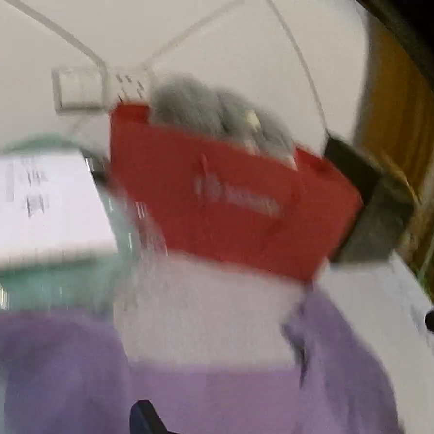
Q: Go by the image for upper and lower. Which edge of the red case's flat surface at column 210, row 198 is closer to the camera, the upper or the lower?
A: the upper edge
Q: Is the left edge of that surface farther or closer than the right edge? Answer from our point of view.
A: closer
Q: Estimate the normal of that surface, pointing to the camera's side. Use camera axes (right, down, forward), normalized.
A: [0.14, 0.55, -0.82]
